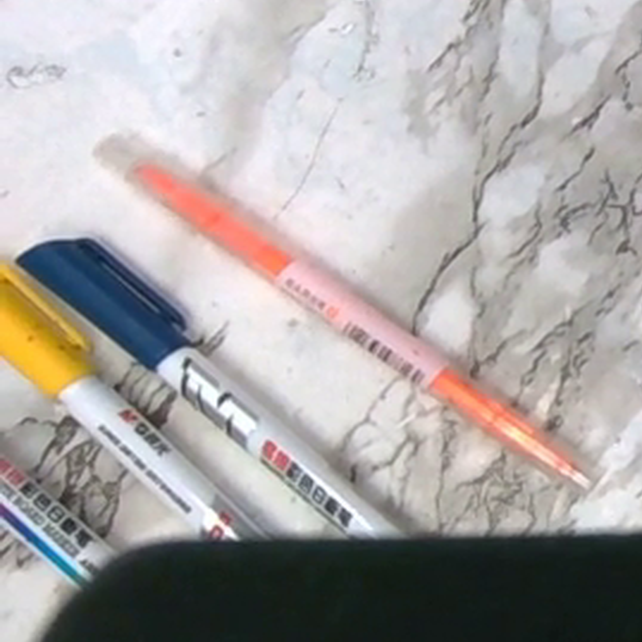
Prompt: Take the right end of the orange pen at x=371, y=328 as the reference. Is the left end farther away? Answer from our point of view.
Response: yes

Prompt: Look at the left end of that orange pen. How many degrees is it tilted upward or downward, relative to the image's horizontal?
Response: 35° up

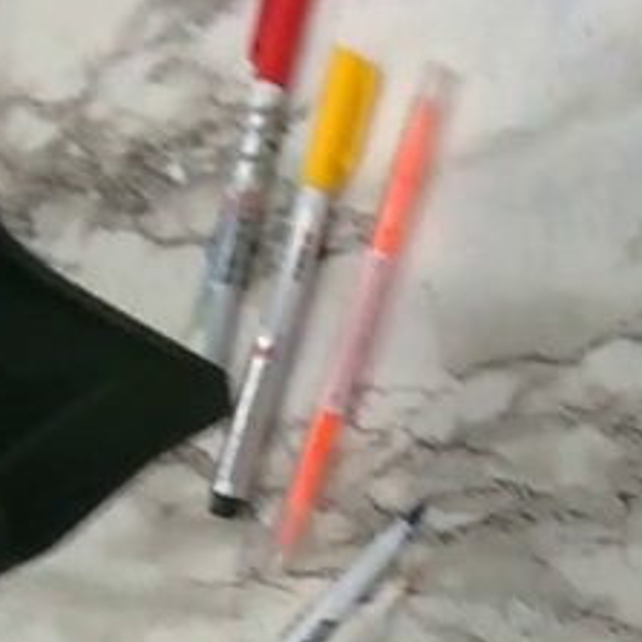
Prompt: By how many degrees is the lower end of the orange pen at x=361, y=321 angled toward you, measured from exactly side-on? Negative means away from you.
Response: 1

